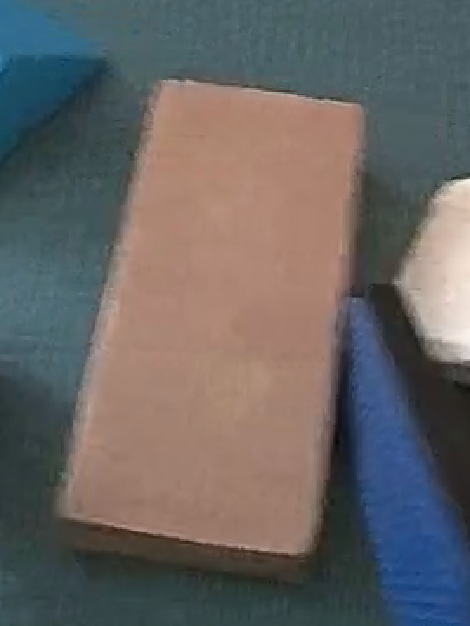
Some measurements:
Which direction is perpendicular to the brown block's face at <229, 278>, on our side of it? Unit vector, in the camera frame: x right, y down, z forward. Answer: (-0.02, -0.42, -0.91)
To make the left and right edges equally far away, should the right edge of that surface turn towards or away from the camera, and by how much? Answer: Turn it 1 deg away from the camera
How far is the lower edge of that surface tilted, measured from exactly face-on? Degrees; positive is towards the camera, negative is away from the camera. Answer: 27
